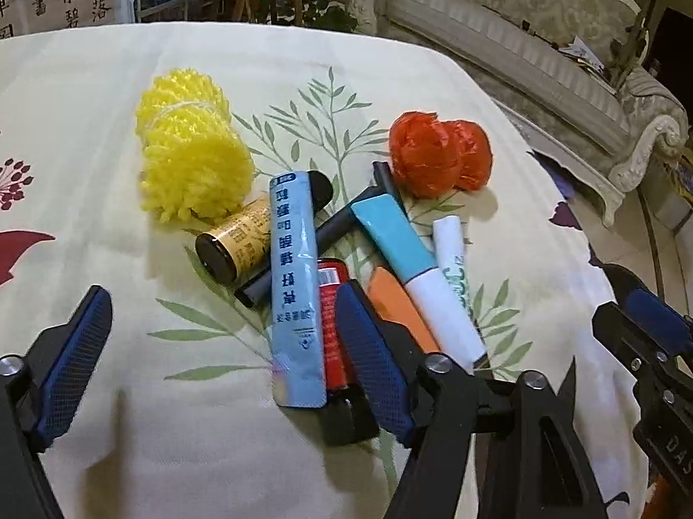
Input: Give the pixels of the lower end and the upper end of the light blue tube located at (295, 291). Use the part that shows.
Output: (297, 409) and (287, 172)
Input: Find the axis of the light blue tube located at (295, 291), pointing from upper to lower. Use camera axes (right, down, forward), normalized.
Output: [0.11, 0.95, -0.28]
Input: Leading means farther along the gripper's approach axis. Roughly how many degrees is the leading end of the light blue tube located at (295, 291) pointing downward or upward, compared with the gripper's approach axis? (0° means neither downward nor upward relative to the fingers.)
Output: 48 deg upward
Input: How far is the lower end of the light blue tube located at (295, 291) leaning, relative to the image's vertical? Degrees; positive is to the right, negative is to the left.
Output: 2
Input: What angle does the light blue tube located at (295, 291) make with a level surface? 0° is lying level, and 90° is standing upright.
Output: 16 deg
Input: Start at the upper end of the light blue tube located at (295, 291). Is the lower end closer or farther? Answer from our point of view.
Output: closer
